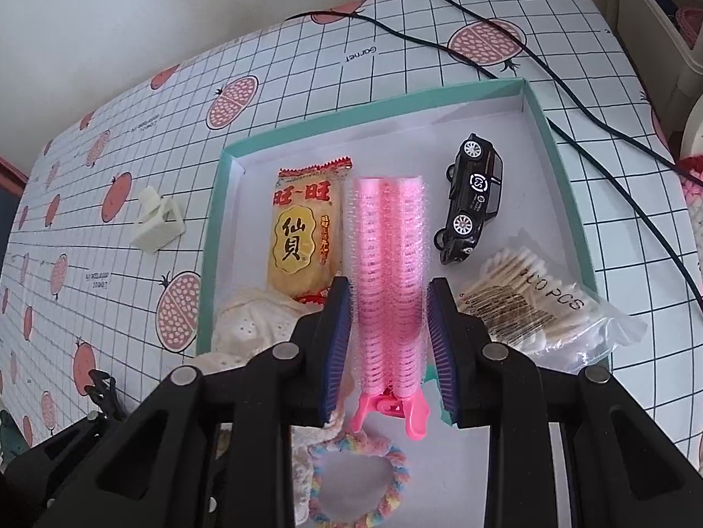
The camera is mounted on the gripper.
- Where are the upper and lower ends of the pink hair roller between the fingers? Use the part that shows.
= (384, 177) and (395, 440)
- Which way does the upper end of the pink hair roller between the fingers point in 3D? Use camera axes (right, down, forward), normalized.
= x=-0.07, y=-0.94, z=-0.35
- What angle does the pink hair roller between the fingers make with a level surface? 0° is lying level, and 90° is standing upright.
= 35°
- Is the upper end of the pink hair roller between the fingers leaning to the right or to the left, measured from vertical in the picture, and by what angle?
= Left by 2°
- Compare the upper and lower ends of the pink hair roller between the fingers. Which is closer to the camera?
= Upper
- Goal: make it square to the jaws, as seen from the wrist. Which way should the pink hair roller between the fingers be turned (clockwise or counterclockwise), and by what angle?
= Turn it CW by 3°
